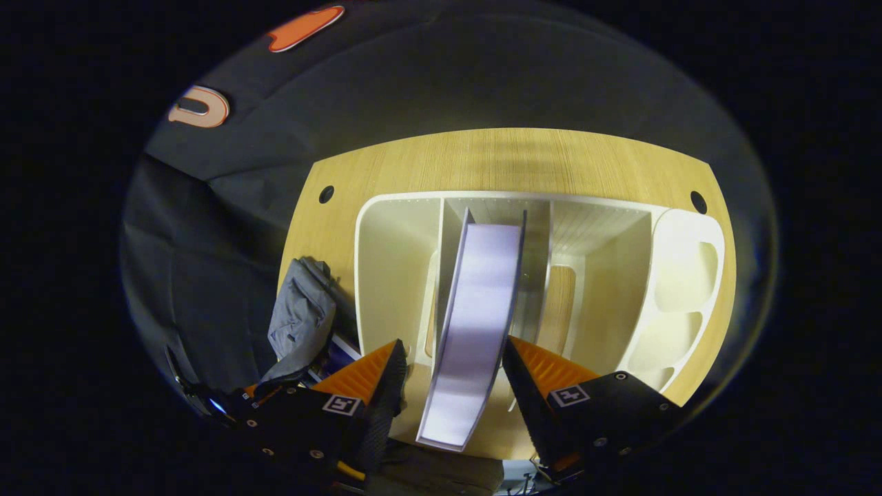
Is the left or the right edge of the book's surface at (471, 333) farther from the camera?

The left edge

